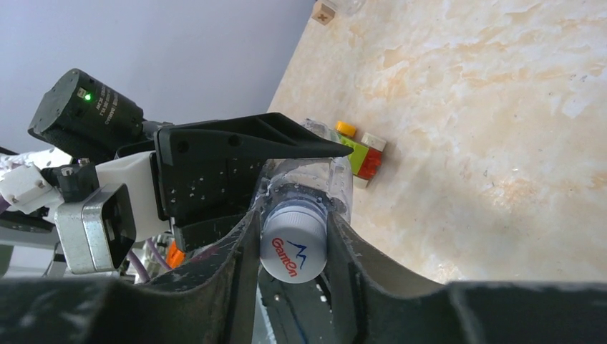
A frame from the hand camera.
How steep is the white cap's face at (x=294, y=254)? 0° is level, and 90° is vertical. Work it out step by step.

Normal (right, down, forward): x=-0.09, y=0.27, z=-0.96
Up: x=-0.82, y=-0.27, z=-0.50
Result: 61 degrees.

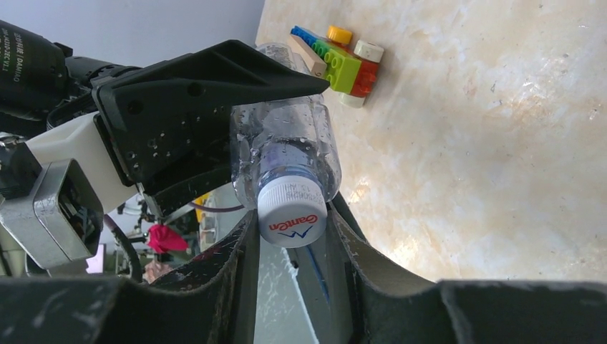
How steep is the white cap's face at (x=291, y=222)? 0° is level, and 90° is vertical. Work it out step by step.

Normal (right, down, forward): x=0.06, y=0.58, z=-0.81
Up: x=-0.88, y=-0.04, z=-0.48
Result: 72 degrees.

